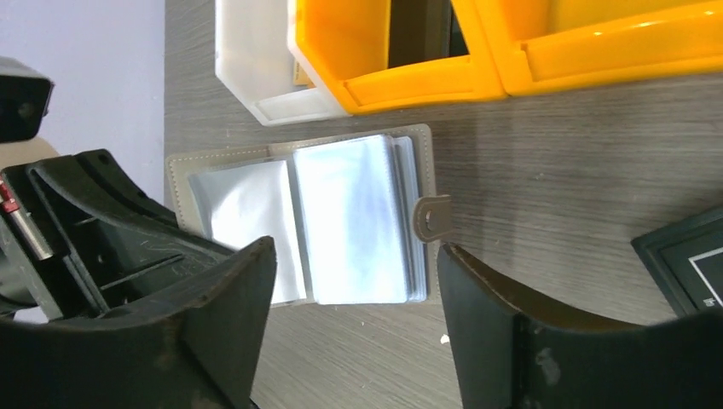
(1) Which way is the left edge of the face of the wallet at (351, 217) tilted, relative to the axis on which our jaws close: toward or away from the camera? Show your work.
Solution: Normal (right, down, forward): [-0.37, 0.06, -0.93]
Line between the fingertips: [1.00, 0.01, 0.00]
Result: away
